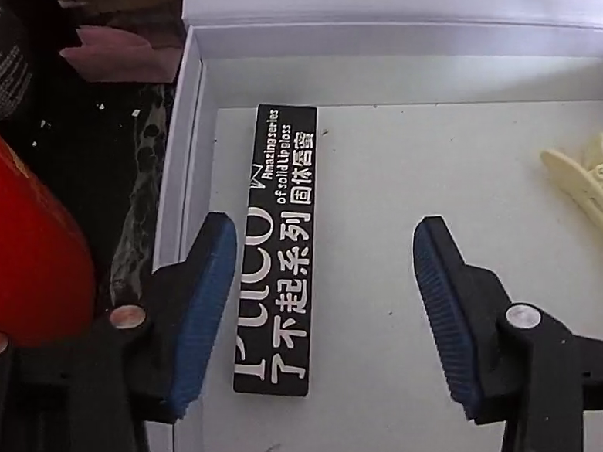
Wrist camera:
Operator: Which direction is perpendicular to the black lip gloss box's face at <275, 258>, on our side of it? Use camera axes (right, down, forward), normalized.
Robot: [0.00, -0.34, -0.94]
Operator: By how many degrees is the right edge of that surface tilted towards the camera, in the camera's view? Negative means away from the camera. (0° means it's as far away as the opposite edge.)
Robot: 3
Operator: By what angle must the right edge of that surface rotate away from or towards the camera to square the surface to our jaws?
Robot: turn it towards the camera by 1 degree
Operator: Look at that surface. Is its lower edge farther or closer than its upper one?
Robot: closer
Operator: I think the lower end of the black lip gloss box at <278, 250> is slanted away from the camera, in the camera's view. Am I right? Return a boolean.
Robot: false
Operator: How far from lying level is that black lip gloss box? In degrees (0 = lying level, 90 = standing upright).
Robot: 0 degrees
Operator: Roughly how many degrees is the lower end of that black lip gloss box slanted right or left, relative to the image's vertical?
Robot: left by 3 degrees
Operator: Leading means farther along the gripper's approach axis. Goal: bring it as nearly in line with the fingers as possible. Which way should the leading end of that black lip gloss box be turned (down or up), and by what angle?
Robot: turn it down by 40 degrees
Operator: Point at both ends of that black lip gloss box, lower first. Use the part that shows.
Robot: <271, 394> and <286, 105>
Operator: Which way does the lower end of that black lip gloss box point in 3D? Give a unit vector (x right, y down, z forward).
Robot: [-0.03, 0.94, -0.34]
